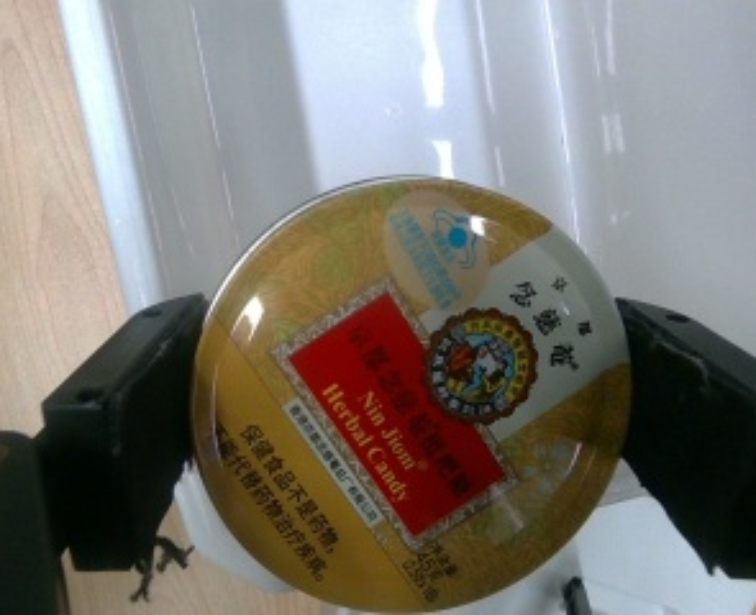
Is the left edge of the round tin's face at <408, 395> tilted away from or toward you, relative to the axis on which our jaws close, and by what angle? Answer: toward by 3°
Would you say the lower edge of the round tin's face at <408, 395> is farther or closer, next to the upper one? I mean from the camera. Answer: farther
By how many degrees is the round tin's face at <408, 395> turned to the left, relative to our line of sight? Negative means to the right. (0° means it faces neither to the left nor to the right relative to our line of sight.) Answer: -10
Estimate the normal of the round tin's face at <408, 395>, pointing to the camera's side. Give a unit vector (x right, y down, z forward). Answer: x=0.11, y=0.11, z=-0.99
